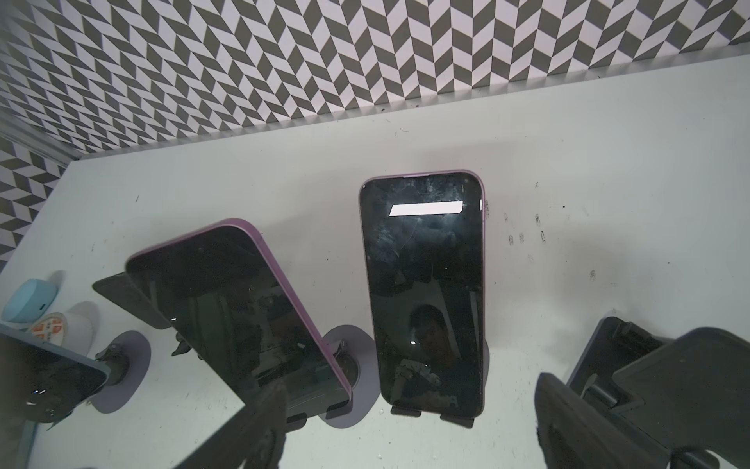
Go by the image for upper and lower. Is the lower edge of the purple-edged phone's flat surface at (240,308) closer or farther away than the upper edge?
farther away
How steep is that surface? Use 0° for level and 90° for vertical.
51°
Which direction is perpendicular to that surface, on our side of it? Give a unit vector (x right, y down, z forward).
[0.06, 0.38, -0.92]
